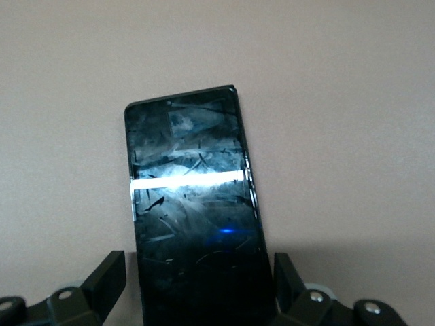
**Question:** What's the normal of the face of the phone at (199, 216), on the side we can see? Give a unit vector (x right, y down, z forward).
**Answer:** x=-0.06, y=-0.18, z=-0.98

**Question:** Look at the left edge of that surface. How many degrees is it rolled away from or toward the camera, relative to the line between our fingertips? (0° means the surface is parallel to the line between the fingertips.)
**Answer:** 4° away

